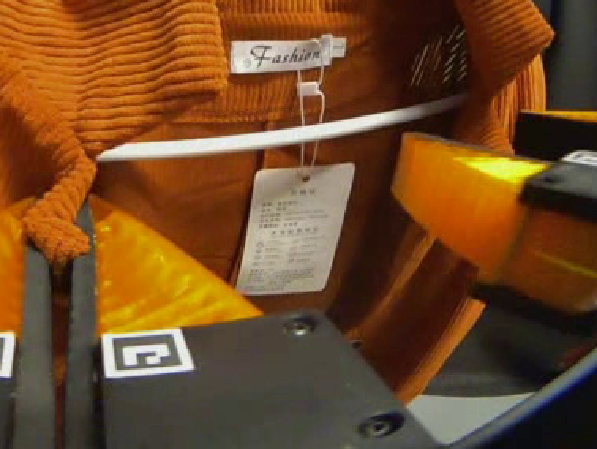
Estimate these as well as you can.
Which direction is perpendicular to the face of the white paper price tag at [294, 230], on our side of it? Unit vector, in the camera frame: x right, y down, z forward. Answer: (0.23, 0.40, -0.89)
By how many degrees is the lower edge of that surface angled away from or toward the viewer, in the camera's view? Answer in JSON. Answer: {"direction": "away", "degrees": 25}
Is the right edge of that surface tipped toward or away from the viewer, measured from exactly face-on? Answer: Away
